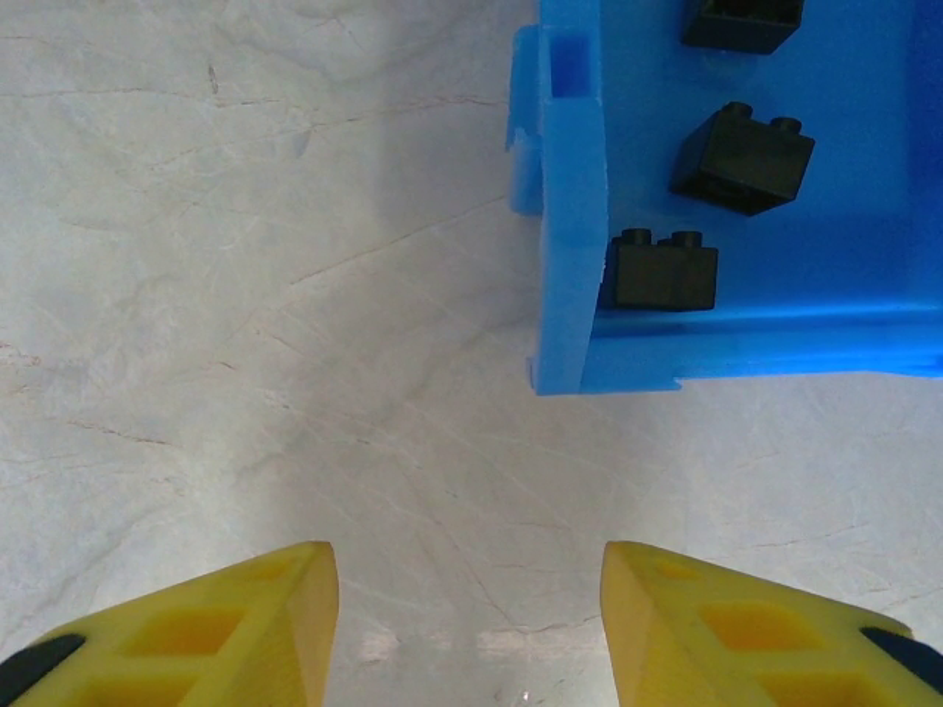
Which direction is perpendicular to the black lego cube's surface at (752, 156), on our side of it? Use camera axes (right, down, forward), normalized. (-0.02, 0.08, -1.00)
